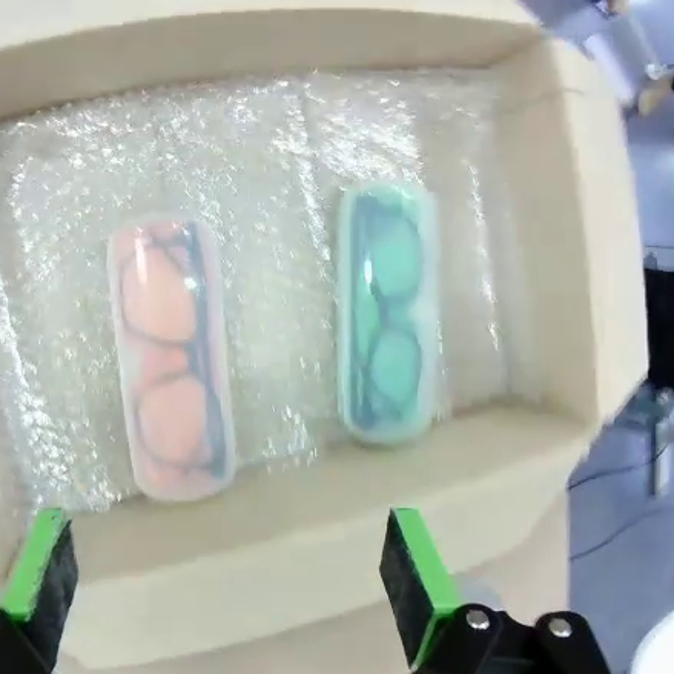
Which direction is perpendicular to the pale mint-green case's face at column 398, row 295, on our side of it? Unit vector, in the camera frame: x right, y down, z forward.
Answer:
(0.34, 0.06, -0.94)
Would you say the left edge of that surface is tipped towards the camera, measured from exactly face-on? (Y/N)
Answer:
Y
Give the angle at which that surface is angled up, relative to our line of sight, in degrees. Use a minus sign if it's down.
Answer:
0
